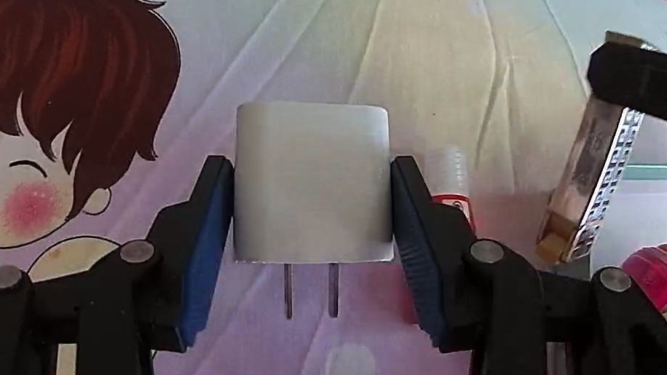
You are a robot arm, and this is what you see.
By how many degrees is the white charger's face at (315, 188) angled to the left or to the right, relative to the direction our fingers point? 9 degrees right.
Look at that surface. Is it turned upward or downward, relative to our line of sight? Up.
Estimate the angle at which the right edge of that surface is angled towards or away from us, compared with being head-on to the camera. 9 degrees away.
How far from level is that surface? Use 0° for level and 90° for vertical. 7 degrees.
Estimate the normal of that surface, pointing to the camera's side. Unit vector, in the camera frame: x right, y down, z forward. x=0.18, y=-0.15, z=-0.97
